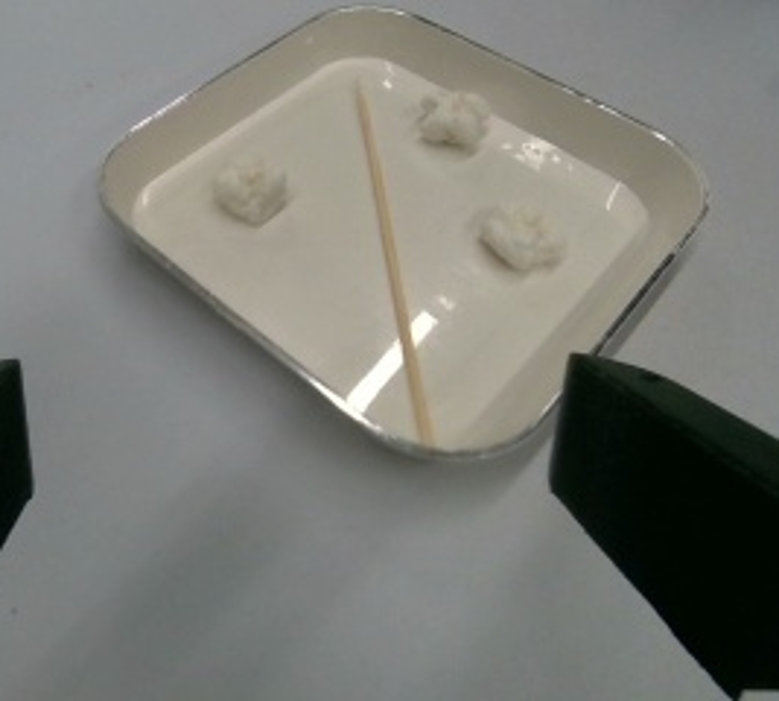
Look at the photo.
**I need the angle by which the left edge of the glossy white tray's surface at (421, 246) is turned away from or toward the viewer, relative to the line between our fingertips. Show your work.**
Normal (right, down, forward): [0.21, -0.52, -0.83]
Line between the fingertips: [0.97, 0.00, 0.25]
Result: 0 degrees

